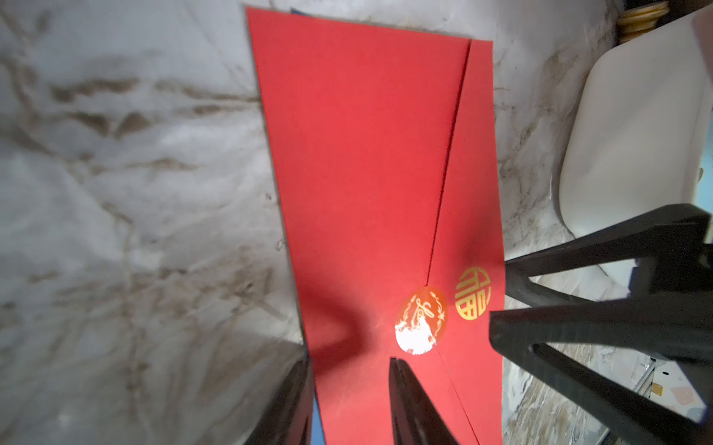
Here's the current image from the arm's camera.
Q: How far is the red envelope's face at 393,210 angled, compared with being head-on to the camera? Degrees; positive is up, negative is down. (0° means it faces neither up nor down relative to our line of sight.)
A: -4
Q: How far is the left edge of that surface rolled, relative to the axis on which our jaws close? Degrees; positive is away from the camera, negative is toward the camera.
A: -28
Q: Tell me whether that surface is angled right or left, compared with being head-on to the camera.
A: right
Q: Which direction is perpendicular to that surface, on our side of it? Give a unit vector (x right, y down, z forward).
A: (0.48, 0.09, -0.87)
